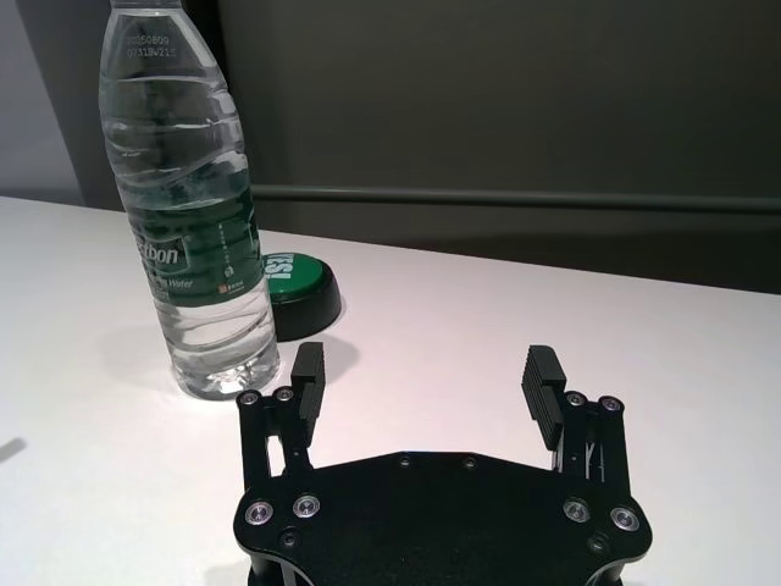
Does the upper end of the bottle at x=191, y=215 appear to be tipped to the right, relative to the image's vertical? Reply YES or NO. NO
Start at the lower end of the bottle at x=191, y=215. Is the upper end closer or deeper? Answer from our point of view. Closer.
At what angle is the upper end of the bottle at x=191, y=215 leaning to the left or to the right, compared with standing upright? 1 degree left.
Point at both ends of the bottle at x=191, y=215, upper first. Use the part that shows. x=140, y=0 and x=234, y=396
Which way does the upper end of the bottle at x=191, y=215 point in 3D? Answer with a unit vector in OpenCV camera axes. (-0.03, -0.88, -0.48)
